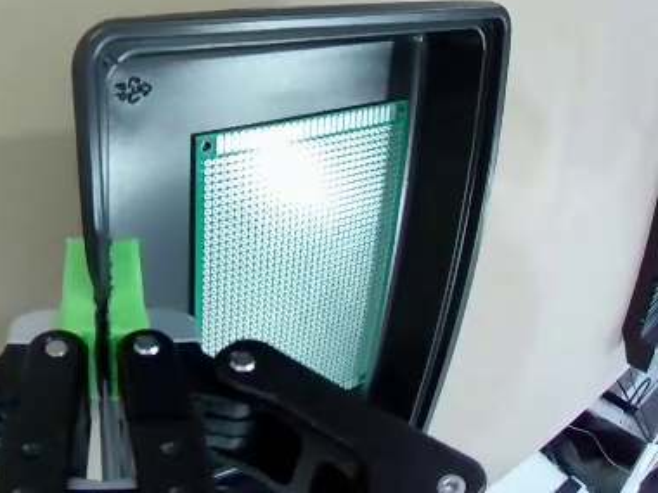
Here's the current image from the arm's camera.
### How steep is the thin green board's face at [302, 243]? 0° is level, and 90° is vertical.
4°

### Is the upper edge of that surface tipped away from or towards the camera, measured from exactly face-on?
towards

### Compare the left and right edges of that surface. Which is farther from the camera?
right

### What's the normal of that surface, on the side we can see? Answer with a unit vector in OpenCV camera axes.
[0.56, 0.44, -0.70]

